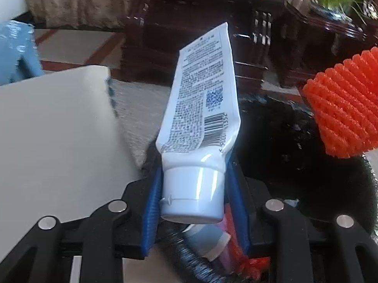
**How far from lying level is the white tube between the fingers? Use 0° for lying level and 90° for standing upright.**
6 degrees

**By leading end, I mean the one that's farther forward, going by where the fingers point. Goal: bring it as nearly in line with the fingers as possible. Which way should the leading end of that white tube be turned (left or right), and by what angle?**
turn it left by 6 degrees

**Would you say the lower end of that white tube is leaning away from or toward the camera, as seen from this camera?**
toward the camera

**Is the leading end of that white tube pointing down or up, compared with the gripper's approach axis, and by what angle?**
up by 27 degrees

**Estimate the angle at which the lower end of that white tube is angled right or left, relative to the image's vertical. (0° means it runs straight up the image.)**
left by 6 degrees

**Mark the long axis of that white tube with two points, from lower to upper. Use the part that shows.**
(x=187, y=223) and (x=209, y=21)

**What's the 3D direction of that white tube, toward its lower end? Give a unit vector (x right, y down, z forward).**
[-0.11, 0.79, -0.60]

